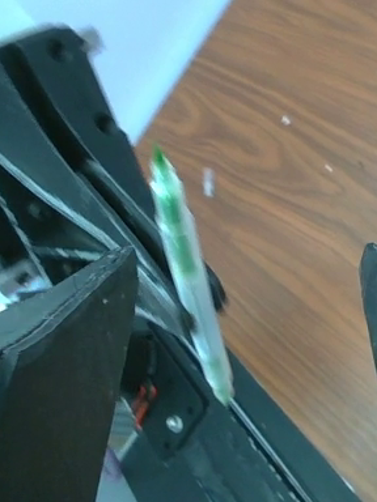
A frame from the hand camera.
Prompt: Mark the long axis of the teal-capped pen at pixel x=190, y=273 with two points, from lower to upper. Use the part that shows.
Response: x=227, y=404 and x=156, y=148

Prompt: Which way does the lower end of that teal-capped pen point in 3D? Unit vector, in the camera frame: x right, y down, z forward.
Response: x=0.19, y=0.69, z=0.70

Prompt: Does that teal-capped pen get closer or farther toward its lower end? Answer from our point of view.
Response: Farther.

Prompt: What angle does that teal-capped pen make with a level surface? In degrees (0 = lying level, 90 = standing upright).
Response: 53°.

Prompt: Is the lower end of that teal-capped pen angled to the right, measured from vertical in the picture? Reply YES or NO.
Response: YES

